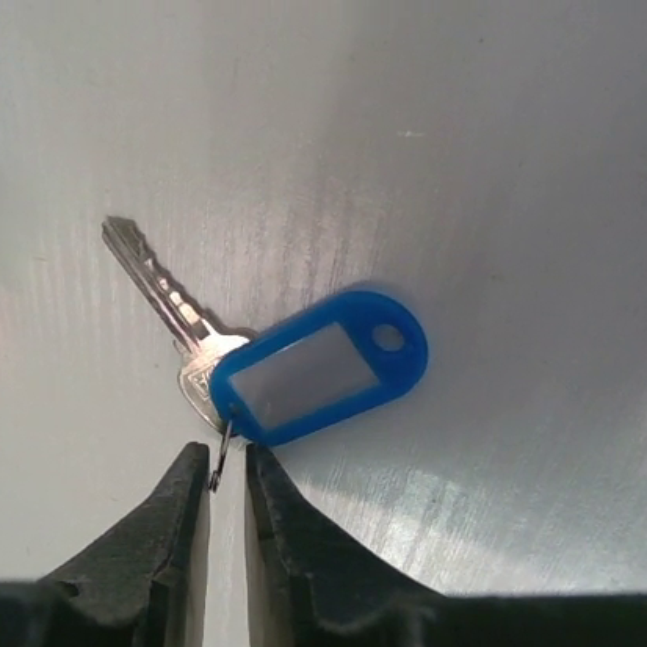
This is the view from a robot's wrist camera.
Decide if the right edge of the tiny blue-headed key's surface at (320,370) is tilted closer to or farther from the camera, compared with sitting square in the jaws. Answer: closer
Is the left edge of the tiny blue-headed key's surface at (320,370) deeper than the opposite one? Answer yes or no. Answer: yes
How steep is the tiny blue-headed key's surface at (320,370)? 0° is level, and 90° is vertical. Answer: 3 degrees
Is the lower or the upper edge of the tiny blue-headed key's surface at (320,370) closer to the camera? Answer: upper
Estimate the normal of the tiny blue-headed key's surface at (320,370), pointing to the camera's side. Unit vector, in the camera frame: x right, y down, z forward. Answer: [-0.37, 0.39, -0.84]
